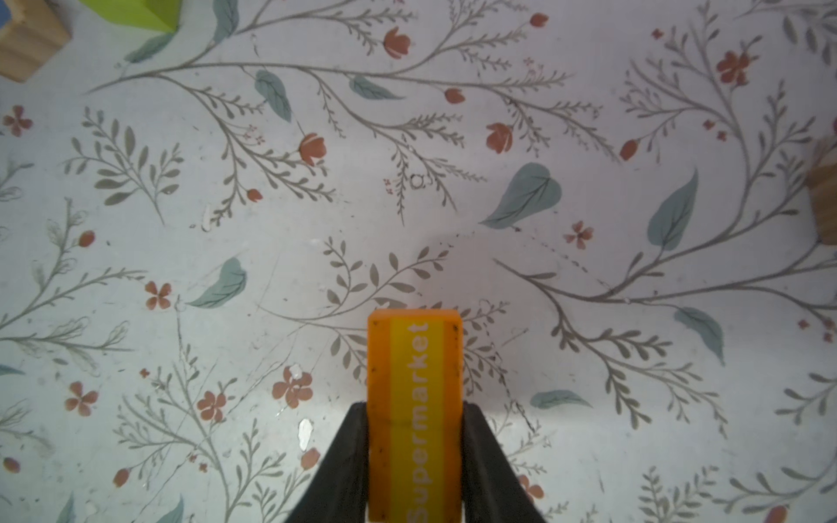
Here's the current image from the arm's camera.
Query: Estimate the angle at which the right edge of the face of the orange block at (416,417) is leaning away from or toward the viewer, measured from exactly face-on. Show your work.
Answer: Normal (right, down, forward): [0.00, -0.08, -1.00]
Result: Toward the viewer by 1 degree.
